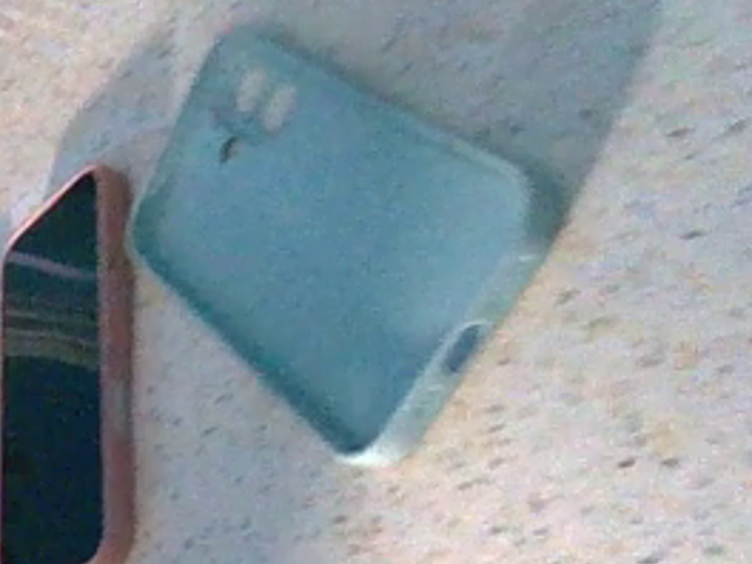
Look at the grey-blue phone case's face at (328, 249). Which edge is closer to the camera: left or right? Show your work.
Normal (right, down, forward): x=-0.69, y=-0.29, z=-0.67
Result: Right.
